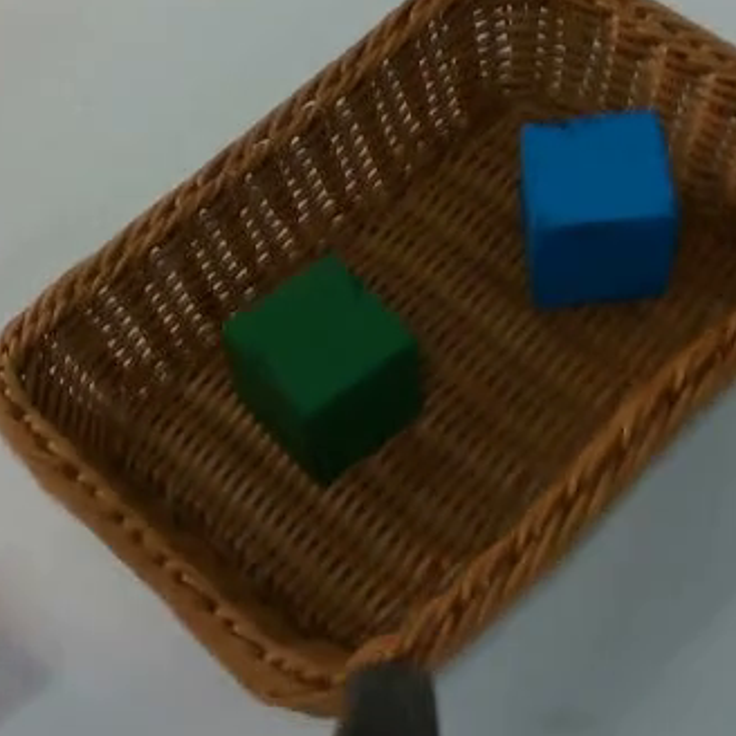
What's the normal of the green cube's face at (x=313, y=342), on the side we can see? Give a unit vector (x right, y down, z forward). x=-0.07, y=-0.54, z=-0.84
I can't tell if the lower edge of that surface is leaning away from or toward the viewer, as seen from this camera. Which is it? Toward
